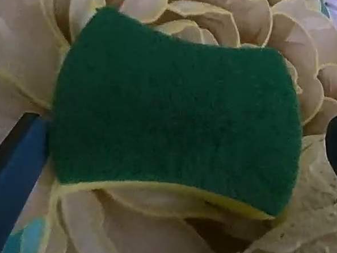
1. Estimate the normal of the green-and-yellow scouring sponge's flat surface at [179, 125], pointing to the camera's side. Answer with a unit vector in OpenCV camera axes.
(0.22, -0.27, -0.94)
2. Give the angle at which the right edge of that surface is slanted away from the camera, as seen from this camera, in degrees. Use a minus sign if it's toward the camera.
15
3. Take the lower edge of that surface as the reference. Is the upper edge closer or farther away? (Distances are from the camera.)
farther away
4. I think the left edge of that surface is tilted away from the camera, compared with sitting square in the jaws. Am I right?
nope
